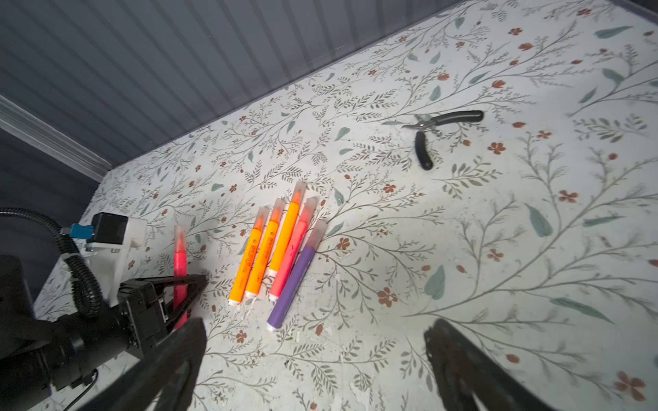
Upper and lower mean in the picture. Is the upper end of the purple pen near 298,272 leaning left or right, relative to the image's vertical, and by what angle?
Right by 26 degrees
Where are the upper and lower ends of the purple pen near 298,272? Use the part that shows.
323,220 and 269,330
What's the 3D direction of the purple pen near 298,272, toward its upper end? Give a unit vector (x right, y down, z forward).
x=0.43, y=-0.83, z=0.35
